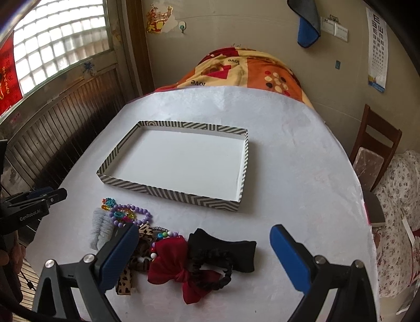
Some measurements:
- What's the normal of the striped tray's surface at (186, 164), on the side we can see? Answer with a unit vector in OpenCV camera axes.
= (-0.01, -0.71, -0.70)
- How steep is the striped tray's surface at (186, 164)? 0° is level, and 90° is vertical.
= 0°
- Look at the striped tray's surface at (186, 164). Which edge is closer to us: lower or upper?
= The lower edge
